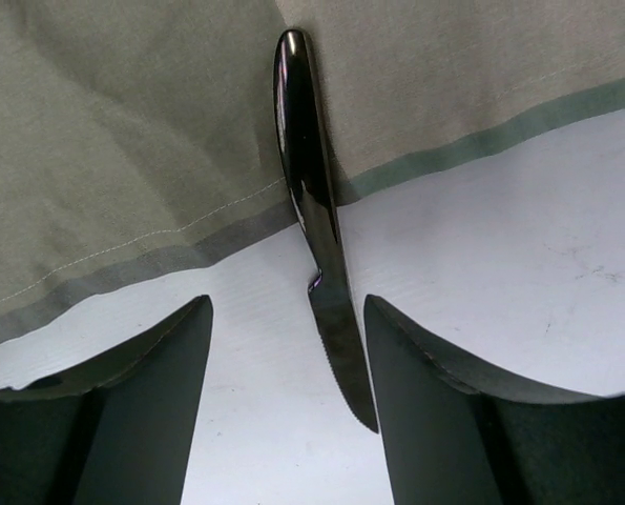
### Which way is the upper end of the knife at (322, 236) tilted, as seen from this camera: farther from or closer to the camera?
closer

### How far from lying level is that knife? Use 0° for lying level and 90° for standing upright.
1 degree

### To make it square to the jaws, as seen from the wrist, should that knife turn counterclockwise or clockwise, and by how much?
turn it 13 degrees CW

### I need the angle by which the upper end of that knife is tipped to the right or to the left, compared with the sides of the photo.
12 degrees left

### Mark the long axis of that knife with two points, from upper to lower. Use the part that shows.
(278, 32) and (363, 434)

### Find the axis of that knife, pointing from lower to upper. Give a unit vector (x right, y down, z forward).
x=-0.19, y=-0.80, z=-0.57

